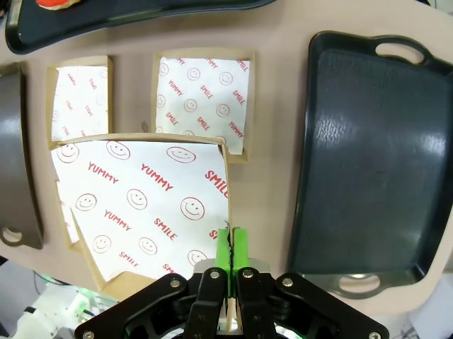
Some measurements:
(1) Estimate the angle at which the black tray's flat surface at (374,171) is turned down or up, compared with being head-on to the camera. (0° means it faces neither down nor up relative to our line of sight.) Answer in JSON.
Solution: {"direction": "down", "degrees": 17}
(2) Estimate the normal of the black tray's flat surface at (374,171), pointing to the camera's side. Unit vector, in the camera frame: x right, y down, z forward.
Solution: [-0.10, 0.26, -0.96]
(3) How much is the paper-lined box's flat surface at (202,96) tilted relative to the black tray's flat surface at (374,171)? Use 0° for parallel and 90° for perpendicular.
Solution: 1°
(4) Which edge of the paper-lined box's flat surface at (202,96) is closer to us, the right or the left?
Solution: right
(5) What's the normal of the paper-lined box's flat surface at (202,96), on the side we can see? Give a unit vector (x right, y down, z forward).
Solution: [-0.11, 0.27, -0.96]
